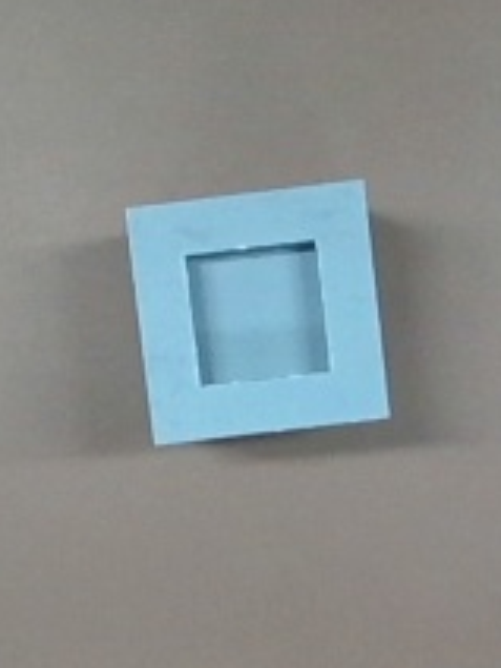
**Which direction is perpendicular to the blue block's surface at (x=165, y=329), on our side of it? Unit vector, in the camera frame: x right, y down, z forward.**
[-0.01, -0.03, -1.00]

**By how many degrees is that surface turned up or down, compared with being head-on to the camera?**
2 deg up.

